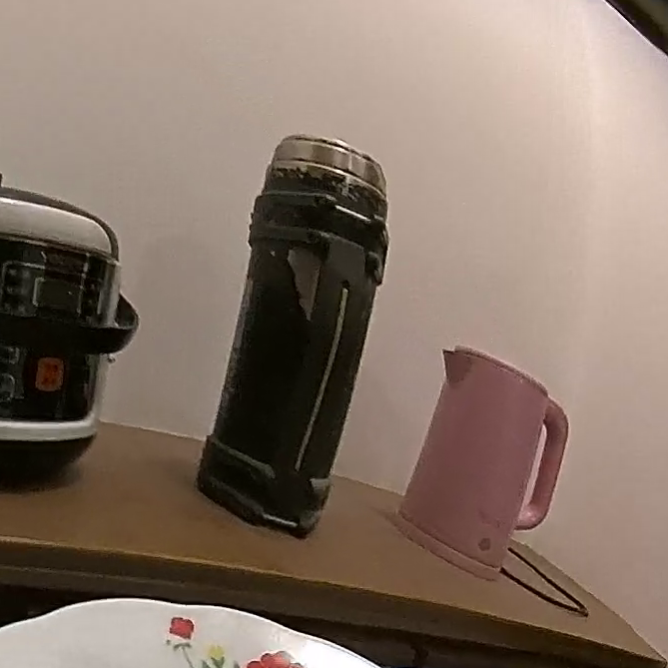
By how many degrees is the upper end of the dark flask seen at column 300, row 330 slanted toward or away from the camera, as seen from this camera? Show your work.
Ends: upper column 324, row 138; lower column 256, row 522
Axis, lower to upper (right, down, forward): (0.24, -0.97, 0.08)
Result: 5° away
